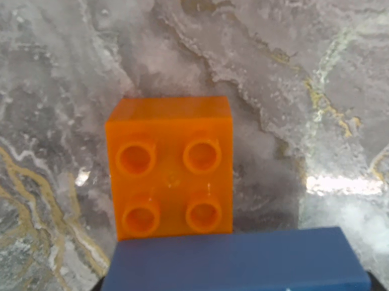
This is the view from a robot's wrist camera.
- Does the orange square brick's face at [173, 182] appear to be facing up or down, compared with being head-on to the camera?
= Down.
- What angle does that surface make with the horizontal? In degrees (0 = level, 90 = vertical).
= 5°.
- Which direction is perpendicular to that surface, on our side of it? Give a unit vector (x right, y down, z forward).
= (0.00, 0.34, -0.94)
